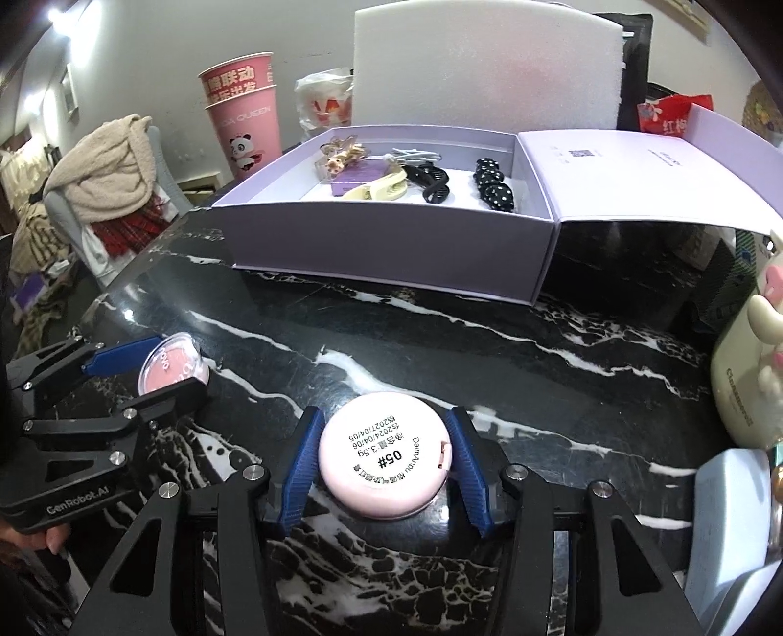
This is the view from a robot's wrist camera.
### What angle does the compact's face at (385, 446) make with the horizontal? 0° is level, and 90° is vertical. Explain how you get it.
Normal (right, down, forward): x=-0.08, y=-0.67, z=-0.74
Up: x=-0.06, y=-0.67, z=-0.74
Result: 1°.

